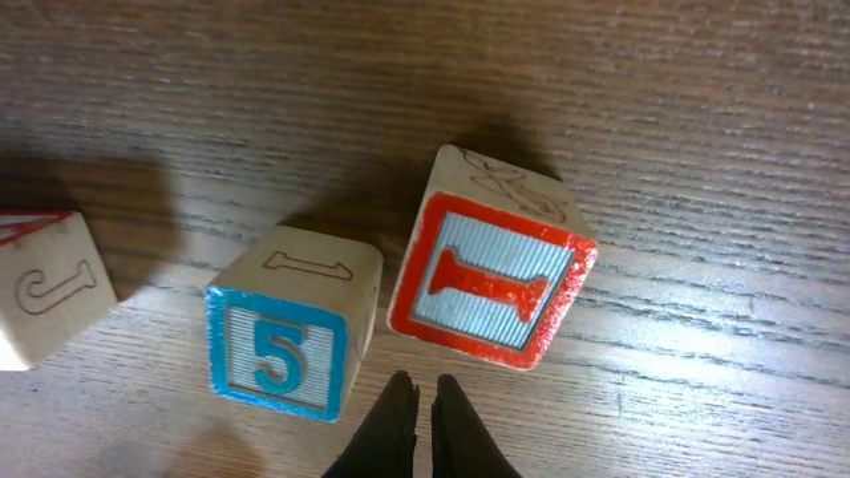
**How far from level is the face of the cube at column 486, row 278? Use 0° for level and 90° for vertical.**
2°

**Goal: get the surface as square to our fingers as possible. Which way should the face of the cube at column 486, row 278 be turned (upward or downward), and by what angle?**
0°

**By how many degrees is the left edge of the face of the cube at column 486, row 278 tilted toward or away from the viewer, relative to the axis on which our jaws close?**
away by 5°

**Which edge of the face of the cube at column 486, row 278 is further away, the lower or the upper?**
lower

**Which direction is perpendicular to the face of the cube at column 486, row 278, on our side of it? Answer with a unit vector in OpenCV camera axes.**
[-0.09, 0.41, -0.91]

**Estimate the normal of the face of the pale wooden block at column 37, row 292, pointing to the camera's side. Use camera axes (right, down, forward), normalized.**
[0.99, -0.02, -0.15]

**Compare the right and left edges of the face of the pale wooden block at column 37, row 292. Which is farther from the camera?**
right

